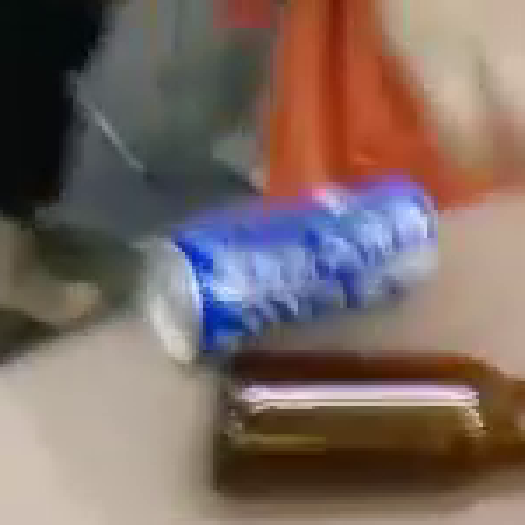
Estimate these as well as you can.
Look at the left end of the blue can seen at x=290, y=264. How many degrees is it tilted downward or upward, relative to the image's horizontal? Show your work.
Ends: left x=146, y=300; right x=438, y=235
Result: 13° downward

